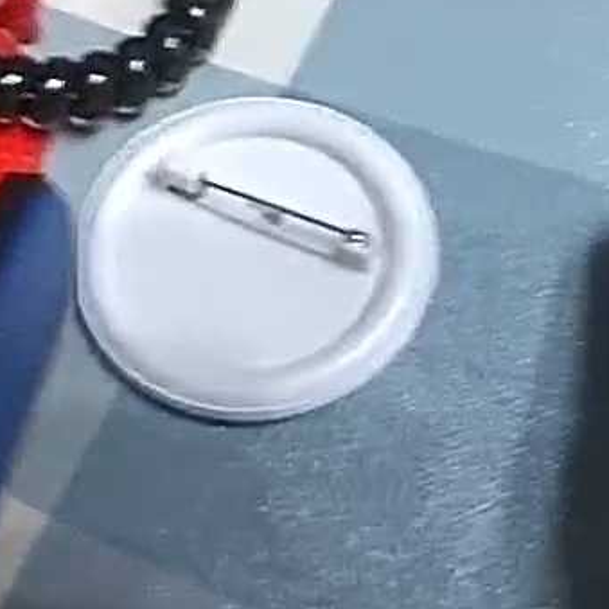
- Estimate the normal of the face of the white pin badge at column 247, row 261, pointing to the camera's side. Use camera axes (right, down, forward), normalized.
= (-0.05, -0.41, -0.91)
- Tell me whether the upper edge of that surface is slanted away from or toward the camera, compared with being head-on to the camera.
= Away from the camera.
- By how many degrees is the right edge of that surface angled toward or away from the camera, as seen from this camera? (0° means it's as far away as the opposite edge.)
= 6° toward the camera.
